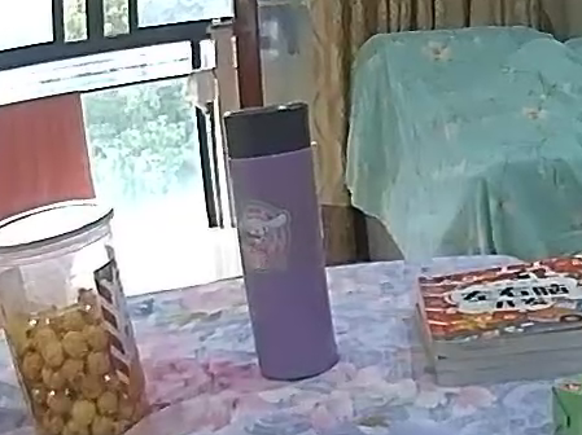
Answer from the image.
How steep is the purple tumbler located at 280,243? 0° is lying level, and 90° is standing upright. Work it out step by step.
Ends: upper 262,107; lower 303,379
Axis, lower to upper (right, down, forward): [-0.15, -0.98, -0.14]
Up: [-0.13, -0.97, -0.18]
Result: 87 degrees.

